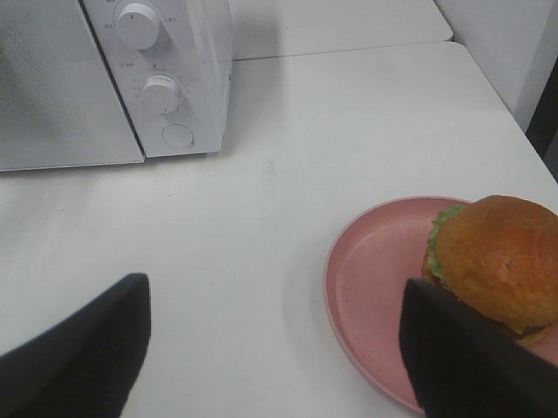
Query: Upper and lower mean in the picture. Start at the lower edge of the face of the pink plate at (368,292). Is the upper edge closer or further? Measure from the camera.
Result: Further
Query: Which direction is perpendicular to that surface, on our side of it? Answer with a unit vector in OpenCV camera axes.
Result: [-0.05, -0.64, -0.77]
